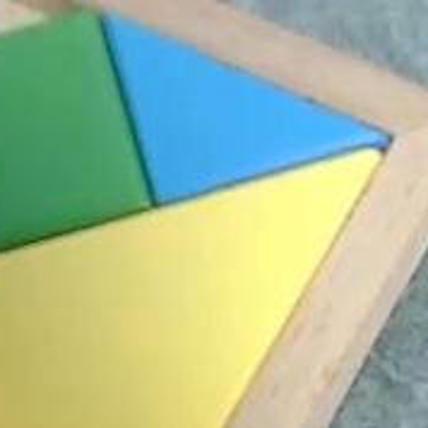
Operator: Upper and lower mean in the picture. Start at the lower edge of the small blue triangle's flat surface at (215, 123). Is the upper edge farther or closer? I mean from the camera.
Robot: Farther
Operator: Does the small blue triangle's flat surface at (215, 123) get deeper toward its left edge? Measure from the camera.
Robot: Yes
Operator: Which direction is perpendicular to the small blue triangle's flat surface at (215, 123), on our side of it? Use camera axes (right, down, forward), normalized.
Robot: [-0.22, -0.55, -0.81]
